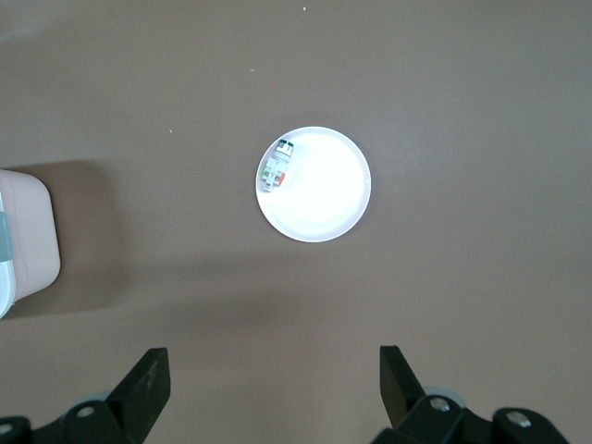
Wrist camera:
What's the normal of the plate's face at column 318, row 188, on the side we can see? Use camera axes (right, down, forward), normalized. [-0.05, 0.06, -1.00]
